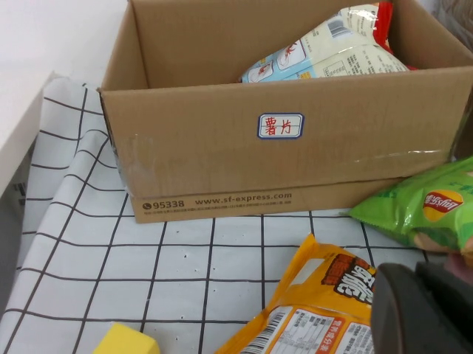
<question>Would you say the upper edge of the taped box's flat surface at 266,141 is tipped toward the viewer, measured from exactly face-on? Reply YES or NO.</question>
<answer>YES</answer>
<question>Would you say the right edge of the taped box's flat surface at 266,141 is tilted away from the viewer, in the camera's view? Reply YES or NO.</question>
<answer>YES</answer>
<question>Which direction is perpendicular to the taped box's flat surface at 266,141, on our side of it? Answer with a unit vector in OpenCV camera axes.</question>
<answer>(0.08, 0.67, -0.74)</answer>
